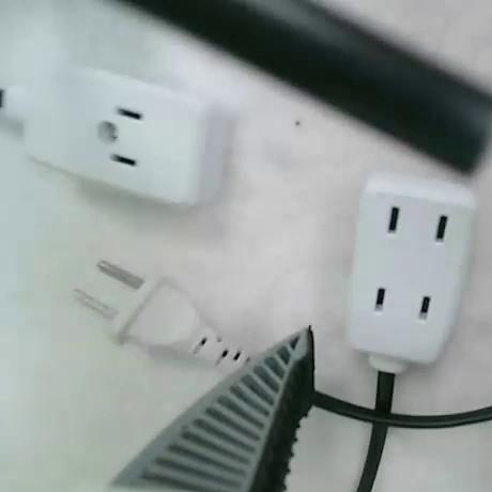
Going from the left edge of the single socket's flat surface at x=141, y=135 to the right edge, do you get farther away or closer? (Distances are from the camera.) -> Closer
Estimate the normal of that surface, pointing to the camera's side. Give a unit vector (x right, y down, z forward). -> (-0.30, 0.19, -0.93)
